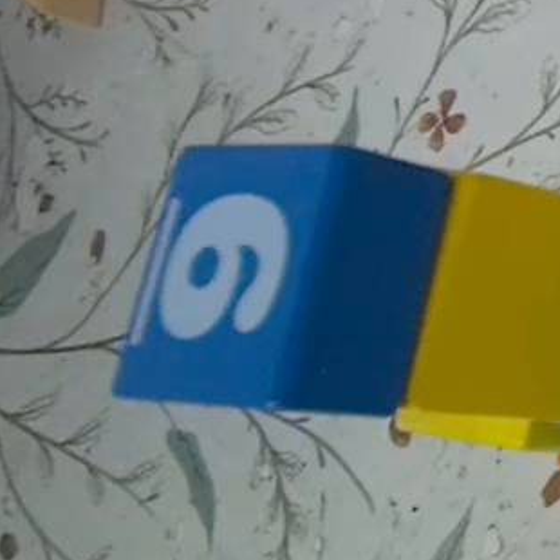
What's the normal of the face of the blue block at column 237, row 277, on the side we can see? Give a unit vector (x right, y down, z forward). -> [-0.82, -0.19, -0.54]
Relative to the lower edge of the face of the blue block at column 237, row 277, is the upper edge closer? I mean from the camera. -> No.
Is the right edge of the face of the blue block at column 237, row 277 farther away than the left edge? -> No.
